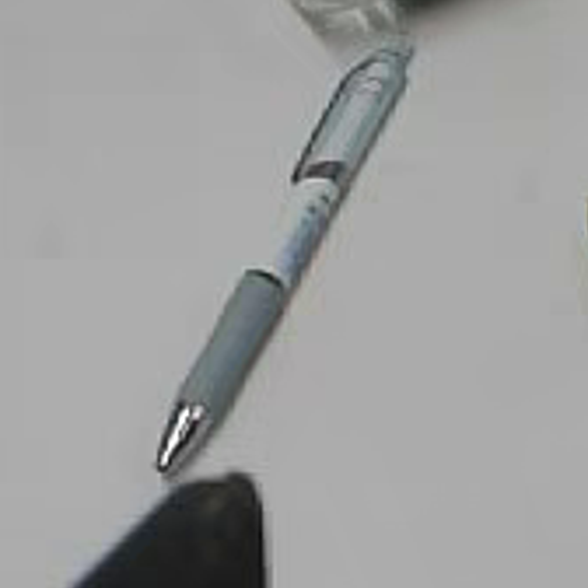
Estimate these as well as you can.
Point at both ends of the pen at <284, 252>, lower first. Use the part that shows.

<166, 476> and <398, 36>

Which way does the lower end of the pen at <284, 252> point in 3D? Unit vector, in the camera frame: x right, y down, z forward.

[-0.37, 0.75, -0.55]

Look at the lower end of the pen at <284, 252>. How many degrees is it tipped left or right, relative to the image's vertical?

Left by 28°.

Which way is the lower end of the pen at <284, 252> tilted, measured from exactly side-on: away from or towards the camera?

Towards.

